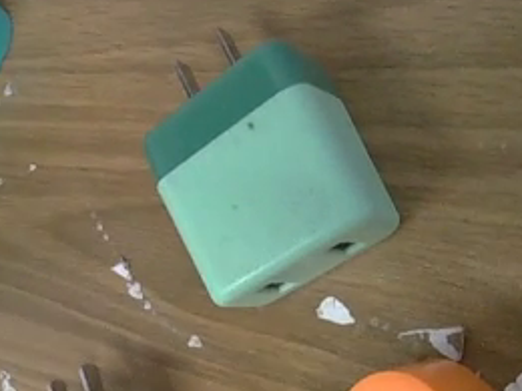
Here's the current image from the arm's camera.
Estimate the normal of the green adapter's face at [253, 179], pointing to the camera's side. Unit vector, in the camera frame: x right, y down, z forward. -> x=-0.46, y=-0.09, z=-0.89
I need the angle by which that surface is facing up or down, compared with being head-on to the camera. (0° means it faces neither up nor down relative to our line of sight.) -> Up by 7°.
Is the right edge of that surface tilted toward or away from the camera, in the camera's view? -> Toward.
